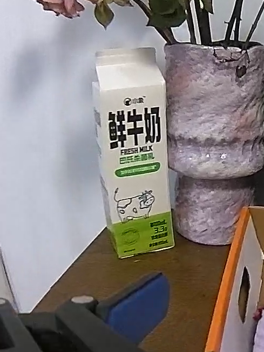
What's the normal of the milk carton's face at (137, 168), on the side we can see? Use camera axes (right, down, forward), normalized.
x=0.21, y=0.32, z=-0.92

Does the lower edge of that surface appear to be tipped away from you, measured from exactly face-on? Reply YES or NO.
YES

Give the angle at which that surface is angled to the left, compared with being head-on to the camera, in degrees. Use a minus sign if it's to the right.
-14

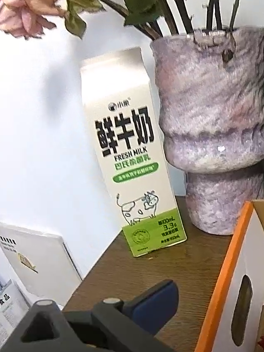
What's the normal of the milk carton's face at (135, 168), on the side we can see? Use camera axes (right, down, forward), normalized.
x=0.07, y=0.37, z=-0.93

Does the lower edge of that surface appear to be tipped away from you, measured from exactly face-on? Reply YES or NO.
YES

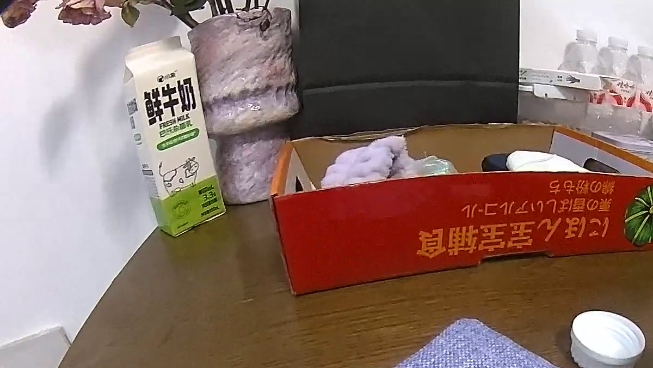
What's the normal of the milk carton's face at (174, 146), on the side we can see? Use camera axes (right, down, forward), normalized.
x=0.60, y=0.11, z=-0.79

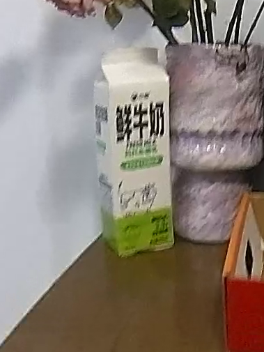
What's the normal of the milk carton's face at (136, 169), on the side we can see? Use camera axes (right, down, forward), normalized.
x=0.31, y=0.20, z=-0.93

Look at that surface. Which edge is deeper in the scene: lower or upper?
Lower

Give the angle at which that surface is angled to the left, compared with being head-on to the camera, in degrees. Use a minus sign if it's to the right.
-19

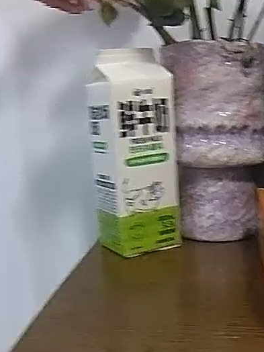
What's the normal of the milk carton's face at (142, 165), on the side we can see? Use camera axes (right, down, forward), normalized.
x=0.41, y=0.11, z=-0.90

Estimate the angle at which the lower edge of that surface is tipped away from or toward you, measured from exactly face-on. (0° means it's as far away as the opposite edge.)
6° away

